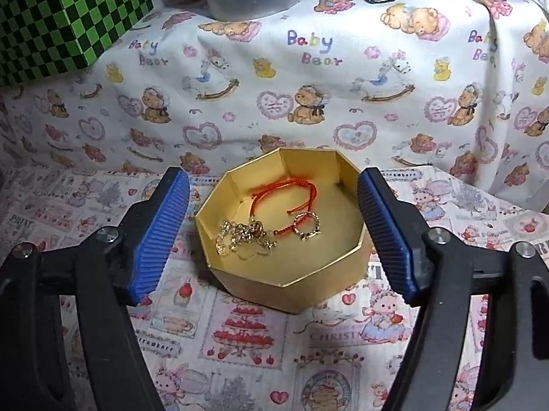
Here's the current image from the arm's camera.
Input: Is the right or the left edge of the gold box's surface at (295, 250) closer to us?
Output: Right
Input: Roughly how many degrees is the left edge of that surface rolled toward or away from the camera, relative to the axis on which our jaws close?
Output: 13 degrees away
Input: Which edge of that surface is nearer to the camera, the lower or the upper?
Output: Lower
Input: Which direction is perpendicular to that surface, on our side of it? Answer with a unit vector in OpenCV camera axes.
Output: (-0.22, -0.62, -0.75)
